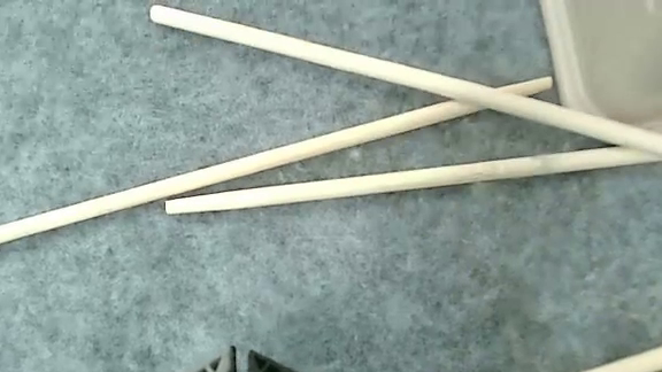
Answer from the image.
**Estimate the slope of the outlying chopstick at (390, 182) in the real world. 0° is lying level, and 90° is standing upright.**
1 degree

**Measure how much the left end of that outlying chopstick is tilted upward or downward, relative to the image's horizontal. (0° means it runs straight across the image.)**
6 degrees down

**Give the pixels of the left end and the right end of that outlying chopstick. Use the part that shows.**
(165, 206) and (661, 152)

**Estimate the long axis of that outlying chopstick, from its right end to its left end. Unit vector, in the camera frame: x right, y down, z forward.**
x=-0.99, y=0.10, z=-0.04

